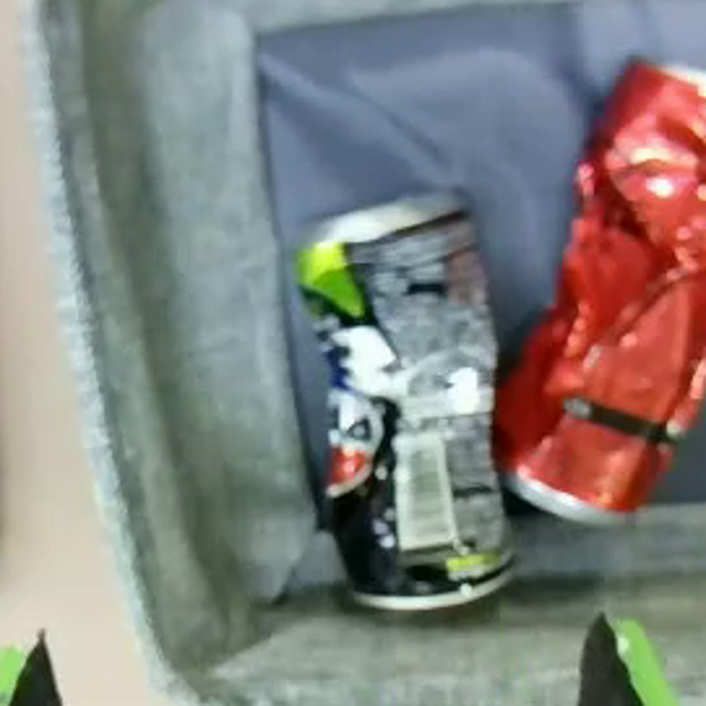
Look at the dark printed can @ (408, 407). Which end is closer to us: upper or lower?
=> the upper end
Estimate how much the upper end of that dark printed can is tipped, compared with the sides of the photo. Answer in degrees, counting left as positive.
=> 6
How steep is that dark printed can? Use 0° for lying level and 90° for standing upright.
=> 3 degrees
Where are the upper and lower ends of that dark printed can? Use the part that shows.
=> (384, 204) and (427, 611)
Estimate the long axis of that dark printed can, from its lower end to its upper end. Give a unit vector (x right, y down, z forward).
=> (-0.12, -0.99, -0.12)
